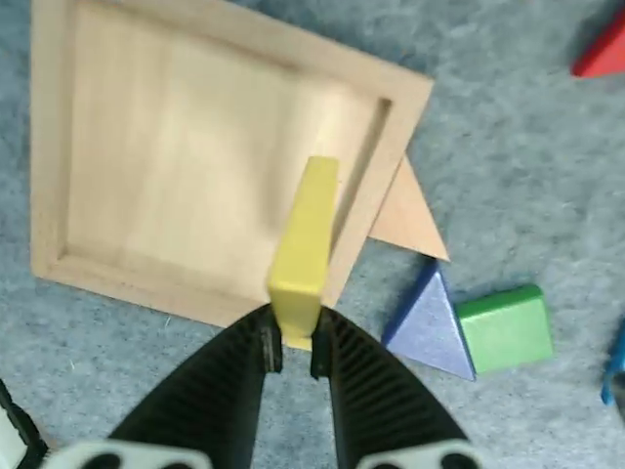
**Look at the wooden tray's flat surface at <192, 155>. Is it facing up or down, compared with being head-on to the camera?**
Down

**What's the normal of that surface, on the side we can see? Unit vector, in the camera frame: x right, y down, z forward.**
x=-0.03, y=0.49, z=-0.87

